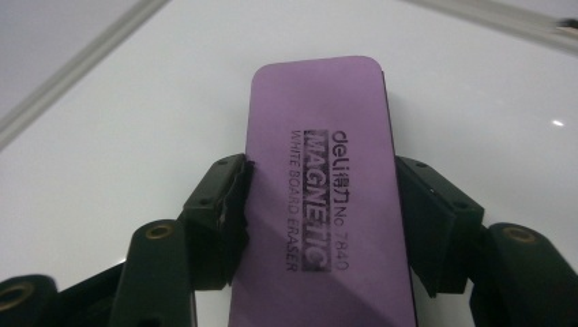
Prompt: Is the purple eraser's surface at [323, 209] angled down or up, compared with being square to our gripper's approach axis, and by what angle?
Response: Up by 38 deg.

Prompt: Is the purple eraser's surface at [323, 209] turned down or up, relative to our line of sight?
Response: Up.

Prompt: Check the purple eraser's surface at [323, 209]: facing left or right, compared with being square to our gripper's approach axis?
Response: Left.

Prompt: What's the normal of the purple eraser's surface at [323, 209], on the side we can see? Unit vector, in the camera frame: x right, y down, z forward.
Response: x=-0.15, y=-0.34, z=-0.93

